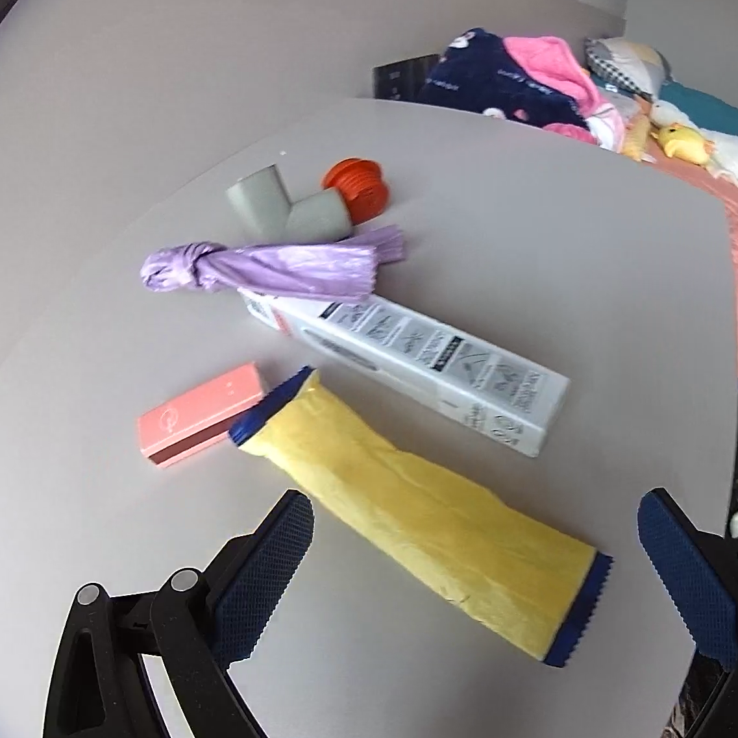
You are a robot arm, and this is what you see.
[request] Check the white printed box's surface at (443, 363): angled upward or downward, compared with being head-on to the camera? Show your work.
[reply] Normal (right, down, forward): x=-0.14, y=-0.57, z=-0.81
Result: Upward
